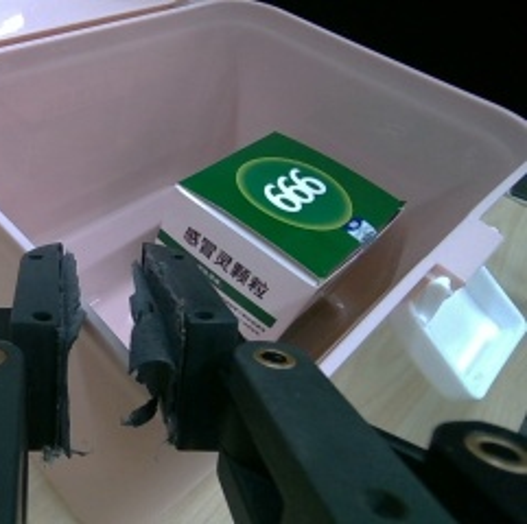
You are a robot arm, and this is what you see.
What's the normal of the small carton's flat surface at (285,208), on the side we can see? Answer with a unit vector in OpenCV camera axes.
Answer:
[0.37, -0.65, -0.66]
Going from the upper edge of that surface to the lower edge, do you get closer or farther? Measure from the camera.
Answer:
closer
